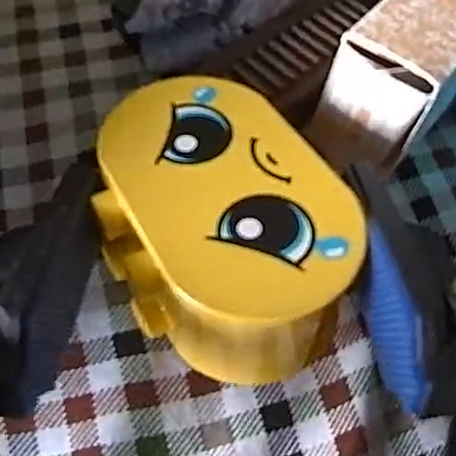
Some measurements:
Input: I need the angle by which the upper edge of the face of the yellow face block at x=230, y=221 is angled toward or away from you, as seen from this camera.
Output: away by 35°
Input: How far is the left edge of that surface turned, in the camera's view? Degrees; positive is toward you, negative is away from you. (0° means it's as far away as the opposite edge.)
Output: 2
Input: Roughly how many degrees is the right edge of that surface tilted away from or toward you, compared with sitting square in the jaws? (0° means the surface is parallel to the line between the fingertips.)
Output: 0°
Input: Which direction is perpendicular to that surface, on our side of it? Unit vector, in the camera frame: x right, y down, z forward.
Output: x=0.02, y=-0.56, z=-0.83
